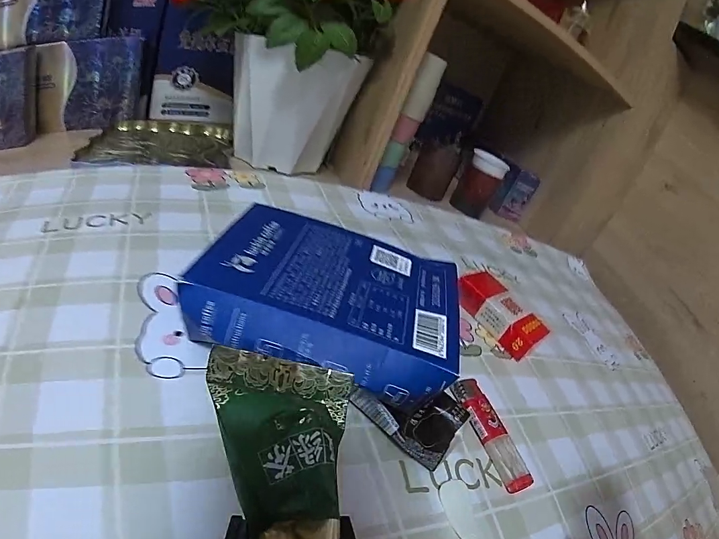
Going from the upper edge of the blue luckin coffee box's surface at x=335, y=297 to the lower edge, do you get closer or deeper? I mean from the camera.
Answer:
Closer.
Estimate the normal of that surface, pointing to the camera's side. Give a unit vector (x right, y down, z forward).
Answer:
[0.30, -0.82, -0.49]
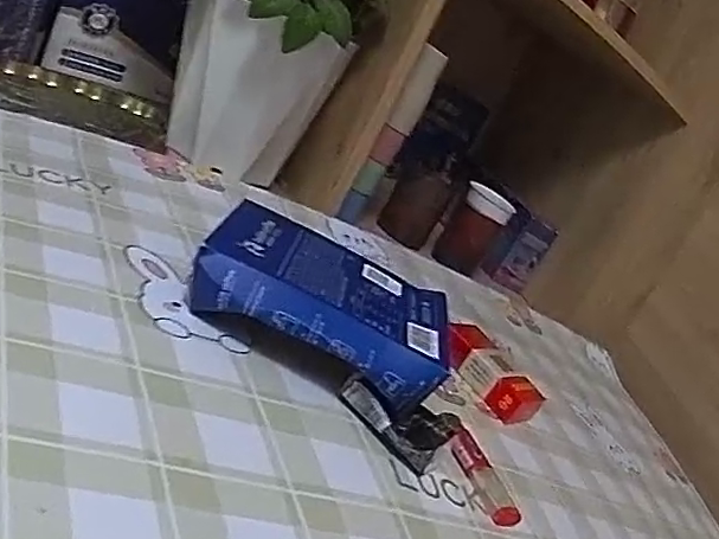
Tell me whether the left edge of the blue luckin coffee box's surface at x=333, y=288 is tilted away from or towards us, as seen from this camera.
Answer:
Towards.
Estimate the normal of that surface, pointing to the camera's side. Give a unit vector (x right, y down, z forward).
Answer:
[0.46, -0.83, -0.30]
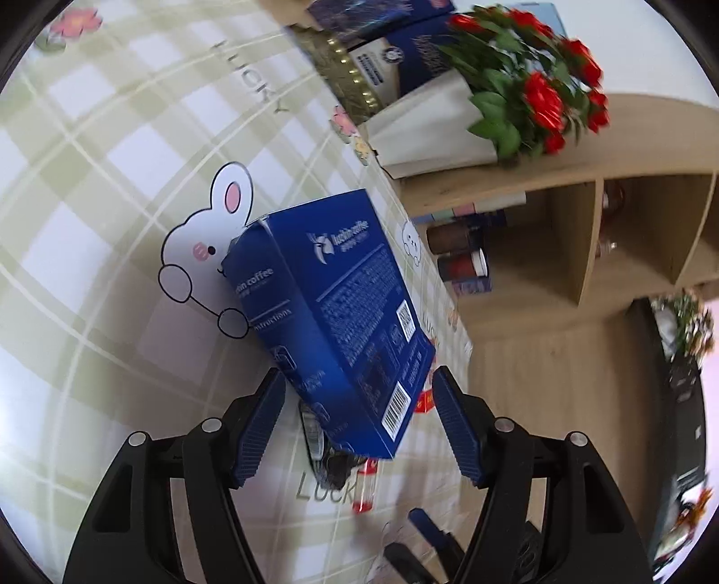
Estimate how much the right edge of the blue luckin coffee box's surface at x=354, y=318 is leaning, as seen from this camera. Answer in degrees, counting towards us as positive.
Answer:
-57
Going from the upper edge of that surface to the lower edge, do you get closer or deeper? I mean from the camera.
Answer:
Closer.
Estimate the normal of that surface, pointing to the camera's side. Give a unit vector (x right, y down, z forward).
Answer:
[0.84, -0.21, -0.51]
